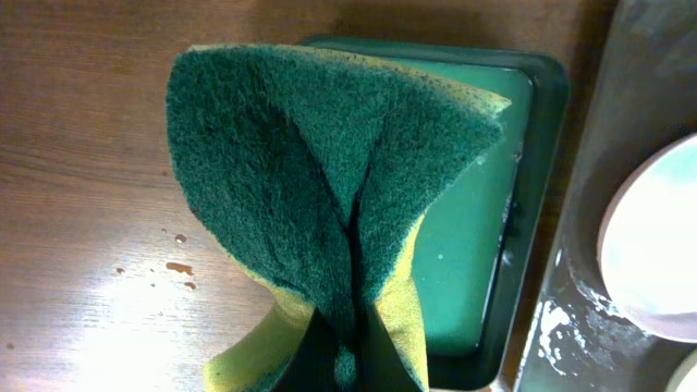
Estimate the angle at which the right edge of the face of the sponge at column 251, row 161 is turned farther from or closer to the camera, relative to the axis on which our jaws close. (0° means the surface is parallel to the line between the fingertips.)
4° farther
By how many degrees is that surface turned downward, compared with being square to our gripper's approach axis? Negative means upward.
-22
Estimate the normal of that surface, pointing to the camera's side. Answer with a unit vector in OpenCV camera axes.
(0.07, 0.06, -1.00)
